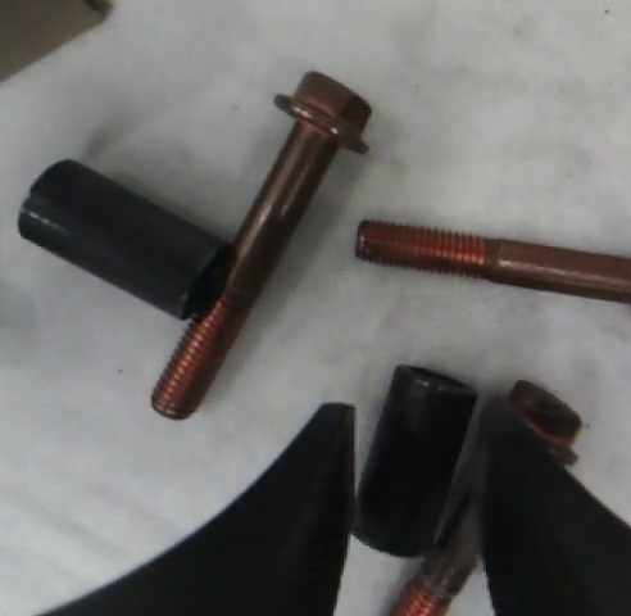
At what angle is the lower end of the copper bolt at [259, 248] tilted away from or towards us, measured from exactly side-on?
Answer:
8 degrees away.
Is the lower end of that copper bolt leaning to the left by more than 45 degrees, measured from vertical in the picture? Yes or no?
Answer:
No.
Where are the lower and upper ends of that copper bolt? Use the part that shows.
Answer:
[170, 418] and [342, 84]
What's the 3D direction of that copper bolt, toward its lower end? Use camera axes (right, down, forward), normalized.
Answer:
(-0.45, 0.88, 0.17)
